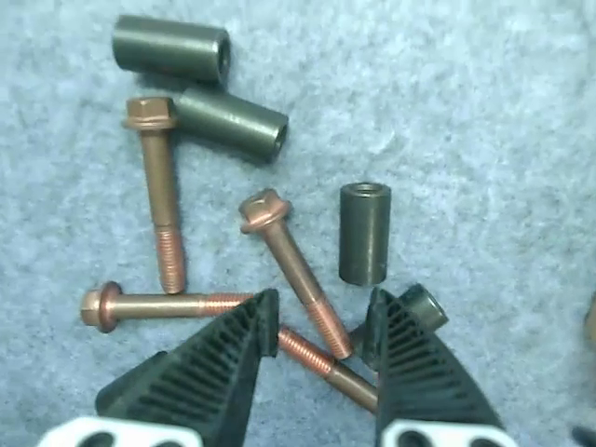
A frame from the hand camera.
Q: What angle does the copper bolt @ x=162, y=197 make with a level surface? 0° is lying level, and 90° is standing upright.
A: 7°
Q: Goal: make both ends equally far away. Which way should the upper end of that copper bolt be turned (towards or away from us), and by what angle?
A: turn it 20° away from us
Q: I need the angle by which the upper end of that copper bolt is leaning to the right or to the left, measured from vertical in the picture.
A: 8° to the left
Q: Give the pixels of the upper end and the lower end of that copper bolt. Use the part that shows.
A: x=149, y=97 and x=175, y=293
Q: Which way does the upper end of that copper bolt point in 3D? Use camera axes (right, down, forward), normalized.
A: (0.00, -0.92, -0.40)
